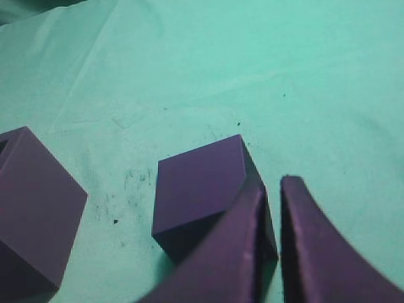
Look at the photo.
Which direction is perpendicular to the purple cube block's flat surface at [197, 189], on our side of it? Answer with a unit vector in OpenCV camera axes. x=-0.41, y=-0.65, z=-0.64
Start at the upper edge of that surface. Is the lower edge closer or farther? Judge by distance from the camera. Closer
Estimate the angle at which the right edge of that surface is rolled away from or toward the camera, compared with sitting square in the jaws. 19° toward
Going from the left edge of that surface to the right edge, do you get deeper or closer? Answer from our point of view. Closer
